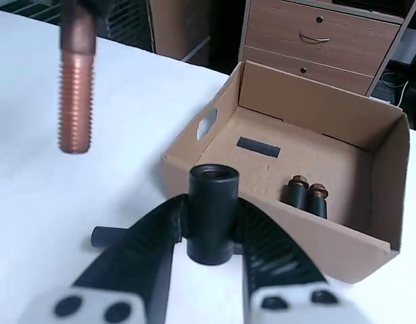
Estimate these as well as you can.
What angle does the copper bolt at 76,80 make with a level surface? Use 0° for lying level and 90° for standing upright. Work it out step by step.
Ends: upper 80,1; lower 74,153
Axis, lower to upper (right, down, forward): (0.12, -0.97, -0.21)
Up: (0.03, -0.68, -0.73)
Result: 54°

